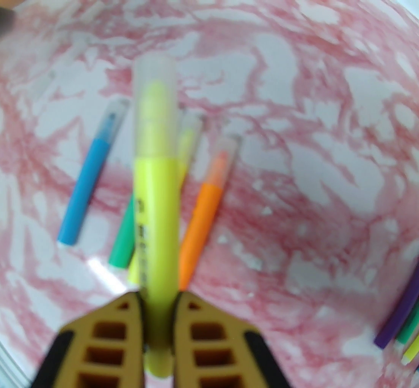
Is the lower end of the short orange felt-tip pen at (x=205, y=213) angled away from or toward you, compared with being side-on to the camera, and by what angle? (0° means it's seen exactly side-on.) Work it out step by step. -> Ends: lower (x=177, y=289); upper (x=229, y=135)
Axis, upper to lower (right, down, forward): [-0.31, 0.94, -0.15]
Result: 5 degrees toward me
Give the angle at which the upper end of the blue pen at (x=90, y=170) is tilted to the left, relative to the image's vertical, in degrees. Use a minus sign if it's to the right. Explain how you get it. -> Ends: upper (x=121, y=99); lower (x=65, y=244)
Result: -21
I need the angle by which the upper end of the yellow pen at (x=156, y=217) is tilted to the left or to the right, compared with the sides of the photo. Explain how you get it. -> Ends: upper (x=156, y=52); lower (x=159, y=377)
Result: 1 degree to the left
